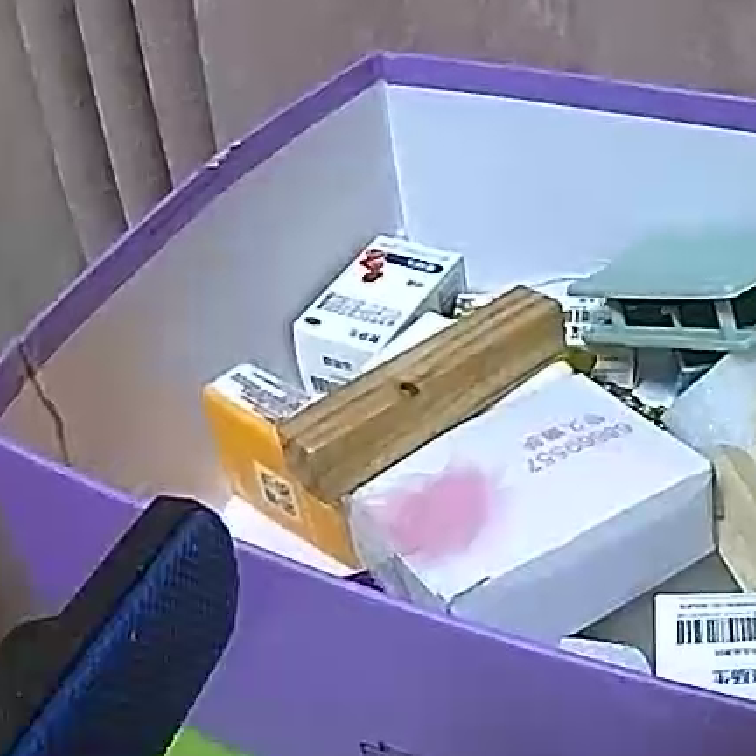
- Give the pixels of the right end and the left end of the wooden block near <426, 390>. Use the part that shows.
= <561, 305> and <292, 474>
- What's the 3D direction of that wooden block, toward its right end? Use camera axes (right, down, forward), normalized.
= x=0.82, y=-0.50, z=0.27
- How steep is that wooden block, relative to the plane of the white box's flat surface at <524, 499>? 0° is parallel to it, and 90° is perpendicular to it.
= 1°
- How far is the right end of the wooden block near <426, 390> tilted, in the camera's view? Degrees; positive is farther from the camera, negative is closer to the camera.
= 18
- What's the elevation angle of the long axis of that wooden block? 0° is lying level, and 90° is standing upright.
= 4°
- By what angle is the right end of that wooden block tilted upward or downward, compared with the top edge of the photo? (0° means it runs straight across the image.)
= 32° upward
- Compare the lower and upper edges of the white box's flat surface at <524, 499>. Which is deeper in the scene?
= the upper edge
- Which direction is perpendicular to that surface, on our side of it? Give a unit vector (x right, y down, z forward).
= x=-0.17, y=-0.69, z=-0.70
